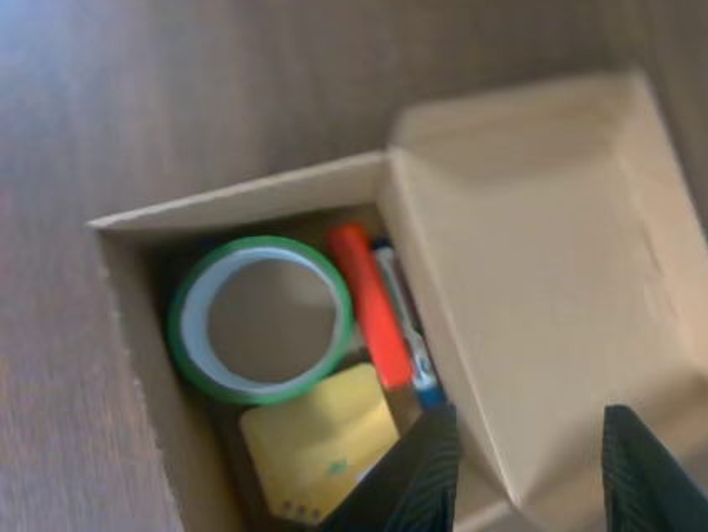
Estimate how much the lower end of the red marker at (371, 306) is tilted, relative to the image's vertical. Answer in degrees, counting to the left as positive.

-21

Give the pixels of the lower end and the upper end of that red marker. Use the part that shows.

(401, 387) and (341, 226)

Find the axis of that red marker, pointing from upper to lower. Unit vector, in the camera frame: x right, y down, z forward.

x=0.34, y=0.92, z=-0.20

